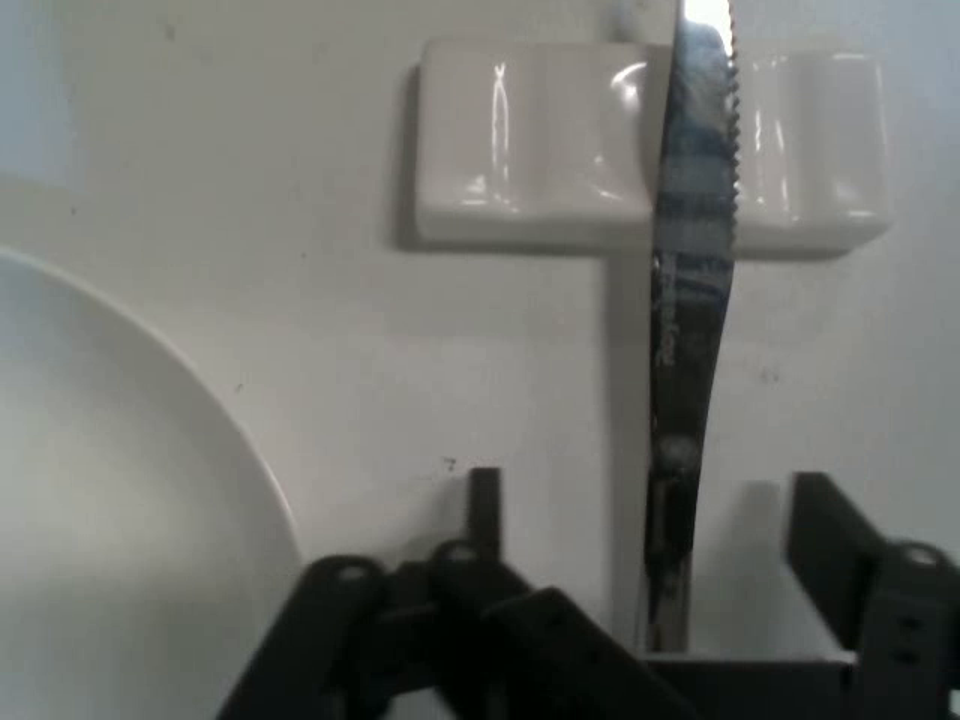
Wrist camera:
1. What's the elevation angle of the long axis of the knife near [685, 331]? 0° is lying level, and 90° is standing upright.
9 deg
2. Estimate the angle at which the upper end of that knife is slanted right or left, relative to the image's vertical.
4 deg right
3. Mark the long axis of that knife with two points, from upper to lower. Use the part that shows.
[712, 0] and [662, 651]
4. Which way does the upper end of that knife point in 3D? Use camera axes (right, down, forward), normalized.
[0.07, -1.00, -0.02]
